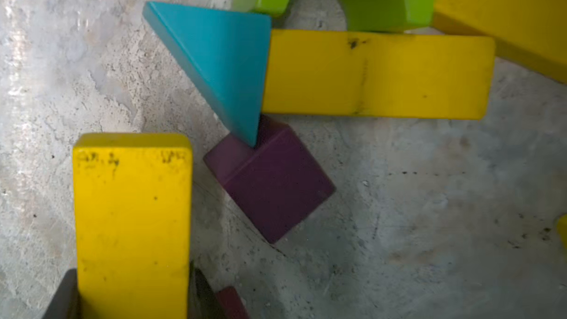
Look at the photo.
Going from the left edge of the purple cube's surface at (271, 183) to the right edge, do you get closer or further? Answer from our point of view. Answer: further
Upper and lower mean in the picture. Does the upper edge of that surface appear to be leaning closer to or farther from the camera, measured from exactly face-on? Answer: closer
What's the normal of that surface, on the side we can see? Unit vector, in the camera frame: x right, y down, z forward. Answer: [0.47, 0.21, -0.86]
